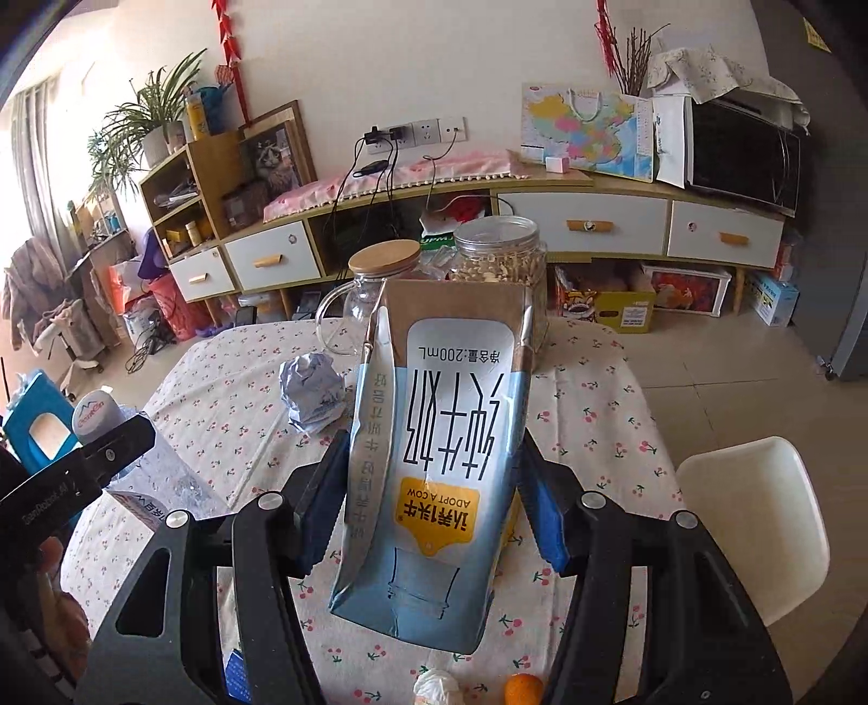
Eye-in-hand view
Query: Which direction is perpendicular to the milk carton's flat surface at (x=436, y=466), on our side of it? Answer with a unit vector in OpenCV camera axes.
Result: [-0.22, -0.26, -0.94]
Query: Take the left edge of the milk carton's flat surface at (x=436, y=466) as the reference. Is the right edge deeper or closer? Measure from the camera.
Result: closer
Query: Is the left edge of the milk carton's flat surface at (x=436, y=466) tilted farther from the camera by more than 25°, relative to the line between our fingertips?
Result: no
